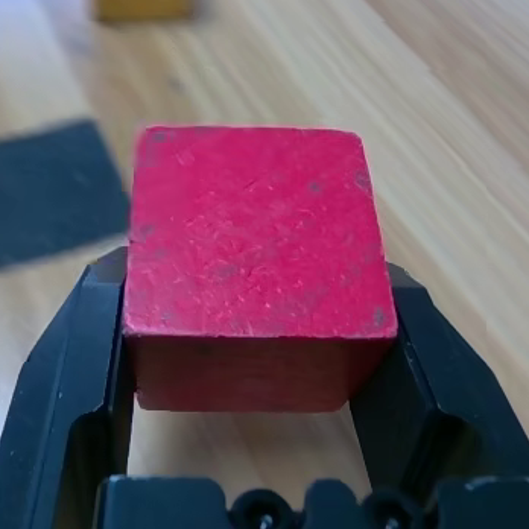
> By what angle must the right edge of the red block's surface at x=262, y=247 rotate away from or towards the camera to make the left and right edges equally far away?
turn it towards the camera by 12°
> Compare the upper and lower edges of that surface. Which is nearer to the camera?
the lower edge
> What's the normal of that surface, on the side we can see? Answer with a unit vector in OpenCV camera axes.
x=0.18, y=-0.48, z=-0.86
